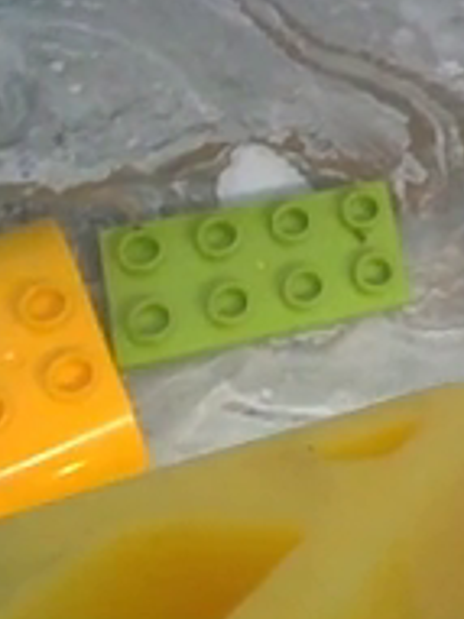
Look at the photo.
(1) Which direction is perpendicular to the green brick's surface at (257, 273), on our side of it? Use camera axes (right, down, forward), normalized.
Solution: x=0.07, y=-0.20, z=-0.98
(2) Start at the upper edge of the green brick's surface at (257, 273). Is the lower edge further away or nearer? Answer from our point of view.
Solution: nearer
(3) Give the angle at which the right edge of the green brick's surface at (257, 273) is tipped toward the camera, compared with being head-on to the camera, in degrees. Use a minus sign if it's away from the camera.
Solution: -5
